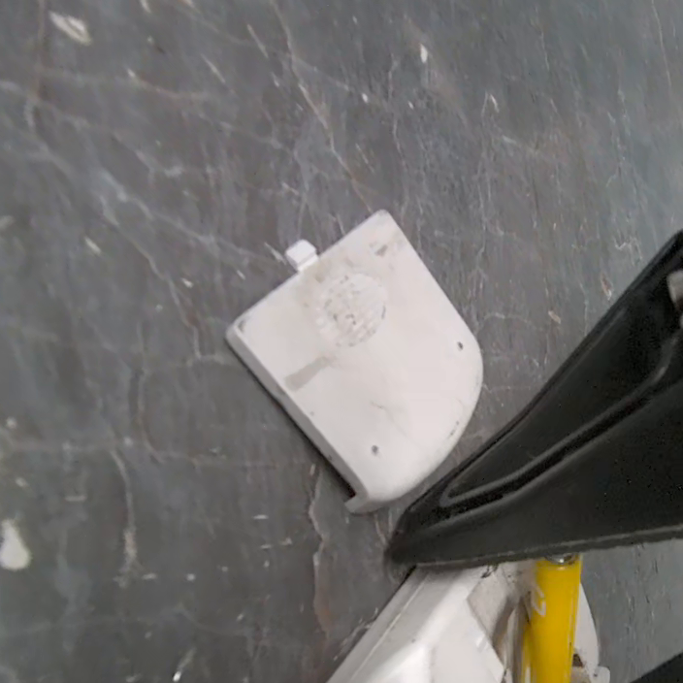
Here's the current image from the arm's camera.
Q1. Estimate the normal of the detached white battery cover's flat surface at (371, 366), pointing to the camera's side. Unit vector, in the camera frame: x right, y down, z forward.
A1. x=0.54, y=-0.39, z=-0.75

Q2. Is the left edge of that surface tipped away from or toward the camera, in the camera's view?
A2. Toward.

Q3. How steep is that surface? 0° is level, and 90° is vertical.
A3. 8°.

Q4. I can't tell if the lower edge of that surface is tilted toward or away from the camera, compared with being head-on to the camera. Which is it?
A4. Toward.

